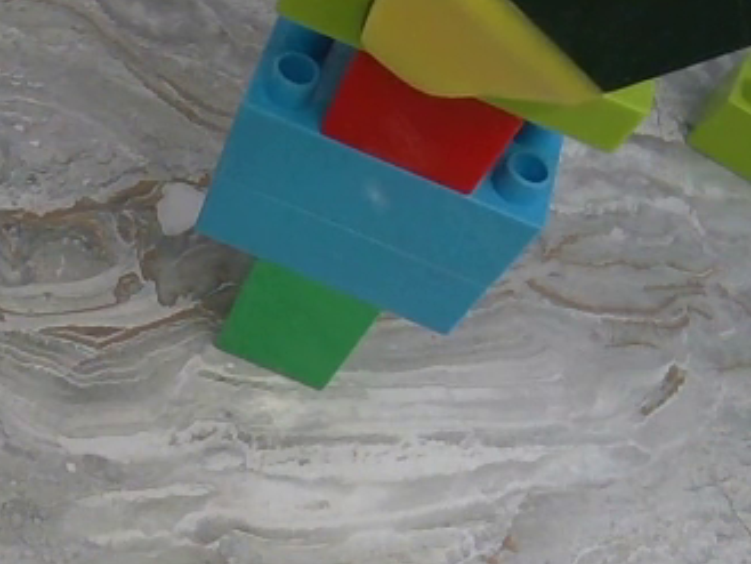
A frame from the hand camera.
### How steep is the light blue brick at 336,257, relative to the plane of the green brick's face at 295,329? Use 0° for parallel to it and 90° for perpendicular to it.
2°

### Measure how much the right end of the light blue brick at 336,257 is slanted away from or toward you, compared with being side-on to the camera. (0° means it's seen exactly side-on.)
3° away

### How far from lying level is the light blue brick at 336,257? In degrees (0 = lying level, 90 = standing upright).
3°

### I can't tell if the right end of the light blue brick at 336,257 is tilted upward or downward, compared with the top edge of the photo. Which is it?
down

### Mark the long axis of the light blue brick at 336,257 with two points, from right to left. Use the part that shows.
470,314 and 206,203

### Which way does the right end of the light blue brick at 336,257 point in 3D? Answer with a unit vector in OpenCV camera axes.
x=0.91, y=0.41, z=0.10

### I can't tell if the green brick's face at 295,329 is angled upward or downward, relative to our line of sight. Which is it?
down

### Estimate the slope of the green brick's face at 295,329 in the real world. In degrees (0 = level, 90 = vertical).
89°

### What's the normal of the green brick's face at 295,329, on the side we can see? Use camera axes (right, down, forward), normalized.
x=-0.20, y=0.70, z=-0.69

